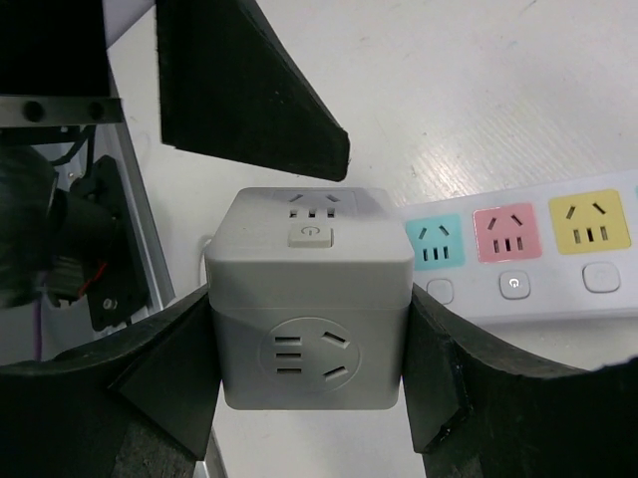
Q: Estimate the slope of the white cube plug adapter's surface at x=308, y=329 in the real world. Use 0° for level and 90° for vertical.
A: 46°.
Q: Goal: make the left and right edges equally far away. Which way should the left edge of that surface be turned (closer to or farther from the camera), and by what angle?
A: Turn it 4° closer to the camera.
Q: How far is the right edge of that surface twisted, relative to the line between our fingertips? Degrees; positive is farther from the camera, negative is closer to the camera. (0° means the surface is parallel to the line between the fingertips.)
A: 0
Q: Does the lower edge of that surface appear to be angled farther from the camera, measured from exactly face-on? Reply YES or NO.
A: YES
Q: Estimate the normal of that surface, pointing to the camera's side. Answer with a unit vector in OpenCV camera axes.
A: x=-0.03, y=0.40, z=-0.91
